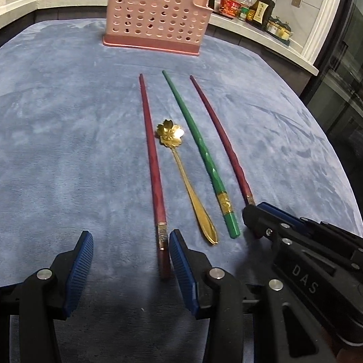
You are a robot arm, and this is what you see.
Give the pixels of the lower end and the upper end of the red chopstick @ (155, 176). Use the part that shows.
(165, 279) and (140, 73)

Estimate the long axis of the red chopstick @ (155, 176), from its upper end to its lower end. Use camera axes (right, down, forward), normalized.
(0.16, 0.85, -0.50)

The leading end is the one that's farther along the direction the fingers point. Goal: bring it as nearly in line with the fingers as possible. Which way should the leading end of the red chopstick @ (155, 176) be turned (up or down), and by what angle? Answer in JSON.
{"turn": "down", "degrees": 42}

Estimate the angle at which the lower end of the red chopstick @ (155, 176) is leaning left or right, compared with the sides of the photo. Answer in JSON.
{"direction": "right", "degrees": 7}

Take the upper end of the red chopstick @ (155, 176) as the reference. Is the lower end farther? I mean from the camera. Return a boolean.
false

